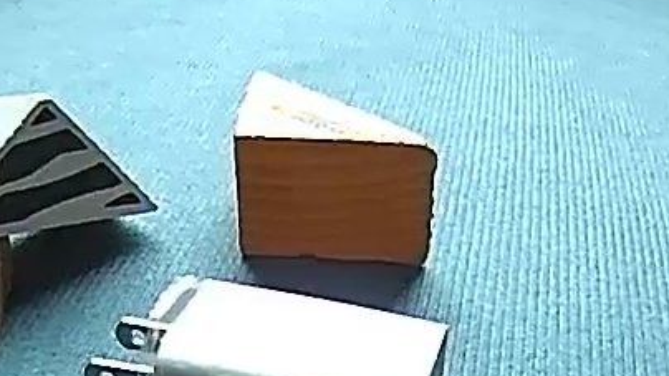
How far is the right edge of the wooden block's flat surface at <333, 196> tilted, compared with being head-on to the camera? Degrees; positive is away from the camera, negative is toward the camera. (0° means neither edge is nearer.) -6
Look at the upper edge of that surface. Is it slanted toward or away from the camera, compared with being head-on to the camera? Toward
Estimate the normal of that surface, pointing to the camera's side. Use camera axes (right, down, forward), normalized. (-0.10, 0.42, -0.90)
